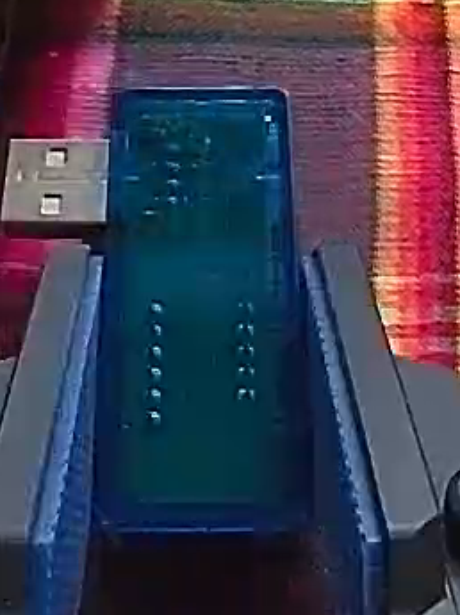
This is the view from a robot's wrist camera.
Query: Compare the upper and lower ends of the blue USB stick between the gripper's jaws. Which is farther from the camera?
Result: upper
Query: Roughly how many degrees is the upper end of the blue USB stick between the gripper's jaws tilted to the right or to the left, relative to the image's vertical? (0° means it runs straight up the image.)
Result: 4 degrees left
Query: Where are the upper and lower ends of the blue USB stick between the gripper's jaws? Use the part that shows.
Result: (189,87) and (218,541)
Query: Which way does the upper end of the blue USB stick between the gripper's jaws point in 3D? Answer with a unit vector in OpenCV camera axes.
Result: (-0.07, -0.98, 0.19)
